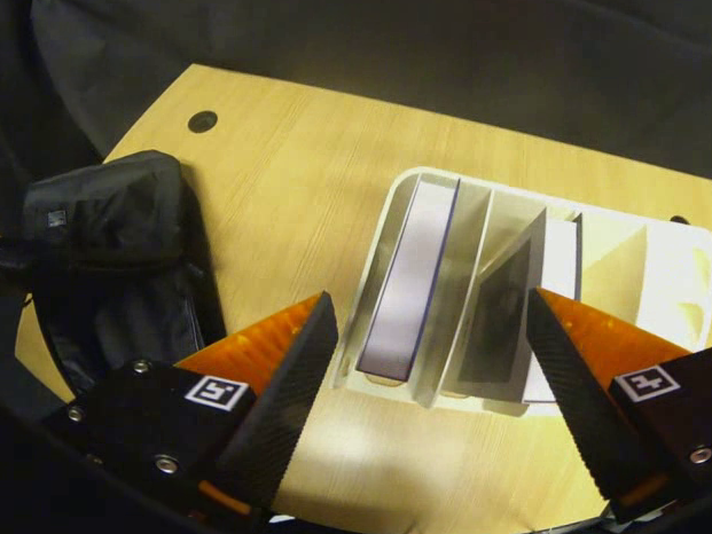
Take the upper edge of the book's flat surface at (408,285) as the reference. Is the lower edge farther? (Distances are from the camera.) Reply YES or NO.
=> NO
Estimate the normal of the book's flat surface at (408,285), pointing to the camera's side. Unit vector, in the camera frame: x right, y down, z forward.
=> (0.02, -0.28, -0.96)
